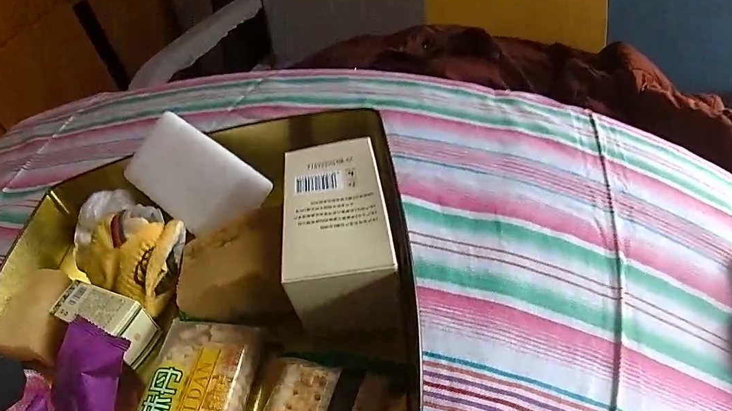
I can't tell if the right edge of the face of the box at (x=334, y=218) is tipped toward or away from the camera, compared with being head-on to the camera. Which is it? Toward the camera.
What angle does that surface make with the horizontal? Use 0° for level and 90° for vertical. 3 deg.
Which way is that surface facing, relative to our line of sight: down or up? Up.
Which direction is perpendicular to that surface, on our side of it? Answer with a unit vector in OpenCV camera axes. (-0.13, -0.73, -0.67)
